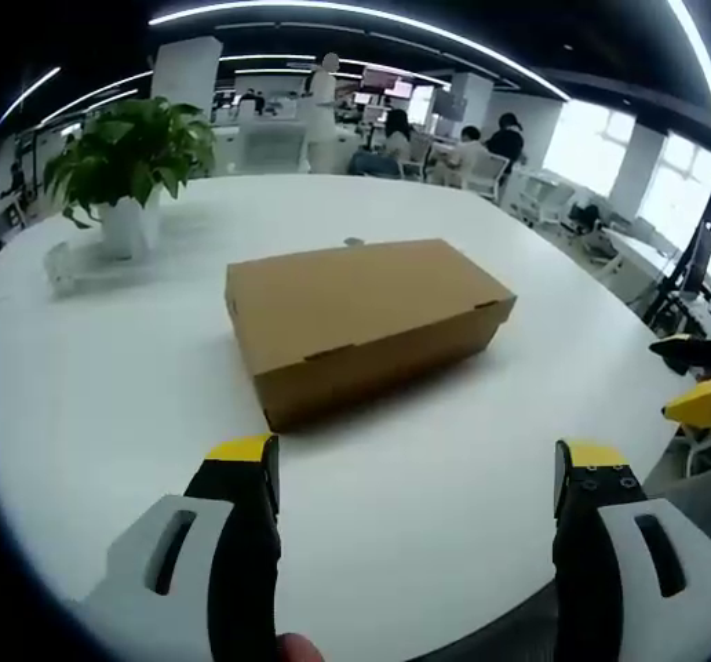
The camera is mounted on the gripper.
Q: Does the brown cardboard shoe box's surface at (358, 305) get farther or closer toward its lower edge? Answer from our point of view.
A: Closer.
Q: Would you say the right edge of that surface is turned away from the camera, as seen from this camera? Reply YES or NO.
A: YES
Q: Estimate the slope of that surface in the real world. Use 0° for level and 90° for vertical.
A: 1 deg.
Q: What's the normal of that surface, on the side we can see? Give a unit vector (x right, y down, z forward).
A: [0.10, -0.73, -0.68]
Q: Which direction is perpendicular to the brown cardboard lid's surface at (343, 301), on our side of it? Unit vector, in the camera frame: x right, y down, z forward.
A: [0.10, -0.73, -0.68]
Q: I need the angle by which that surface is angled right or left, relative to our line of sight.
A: Right by 8 deg.
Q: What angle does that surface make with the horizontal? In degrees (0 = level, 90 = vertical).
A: 1 deg.
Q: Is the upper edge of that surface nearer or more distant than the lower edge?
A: More distant.
